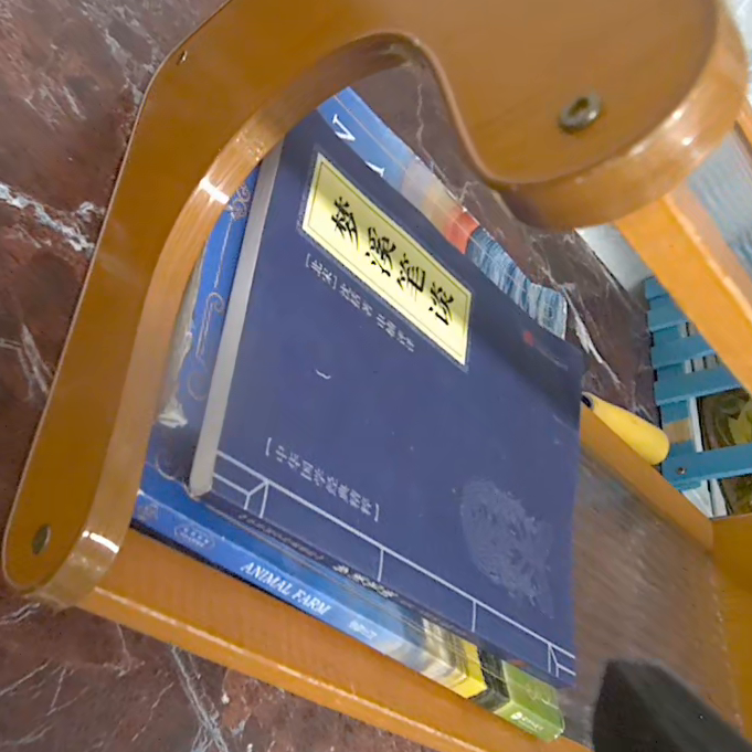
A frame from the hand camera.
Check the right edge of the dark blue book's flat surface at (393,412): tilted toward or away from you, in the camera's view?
away
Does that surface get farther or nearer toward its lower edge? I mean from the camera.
nearer
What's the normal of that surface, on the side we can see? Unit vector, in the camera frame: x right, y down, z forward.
x=0.78, y=-0.20, z=-0.59
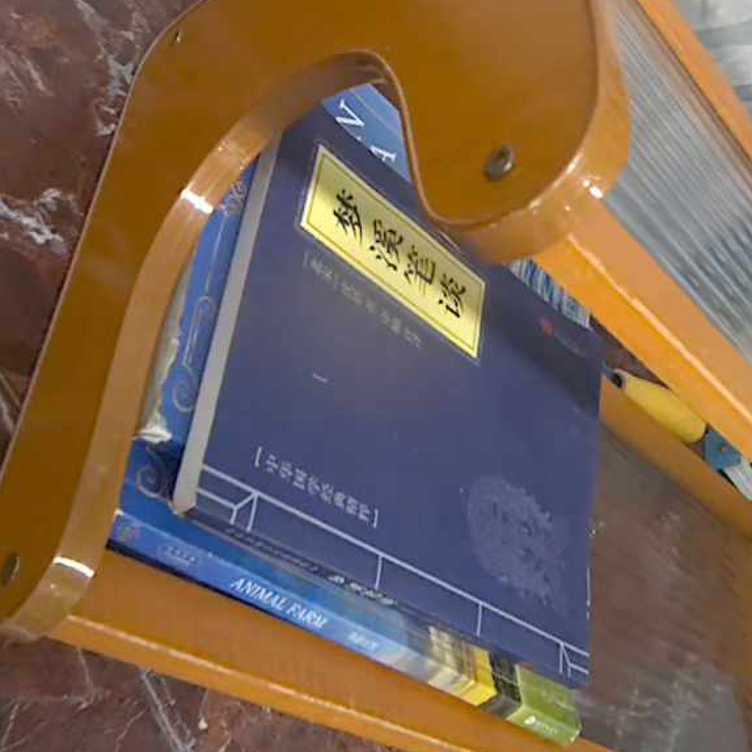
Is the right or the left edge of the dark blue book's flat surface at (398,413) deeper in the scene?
right
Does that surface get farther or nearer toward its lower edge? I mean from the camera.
nearer
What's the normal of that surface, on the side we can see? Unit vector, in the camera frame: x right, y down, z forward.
x=0.73, y=-0.19, z=-0.65
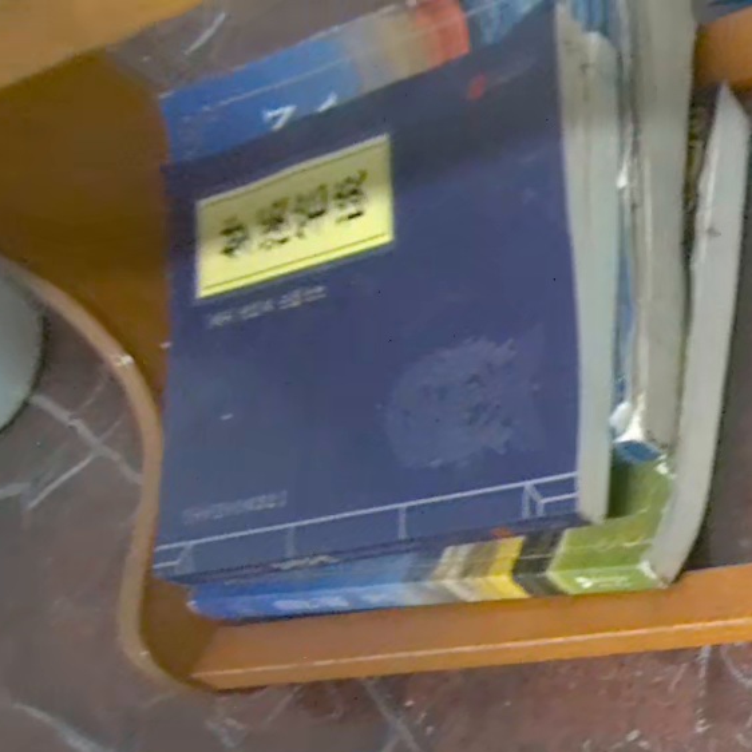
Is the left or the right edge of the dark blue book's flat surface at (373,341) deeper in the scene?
left
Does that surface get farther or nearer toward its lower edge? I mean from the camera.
nearer
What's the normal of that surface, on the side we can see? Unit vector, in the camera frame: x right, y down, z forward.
x=-0.85, y=-0.28, z=-0.45
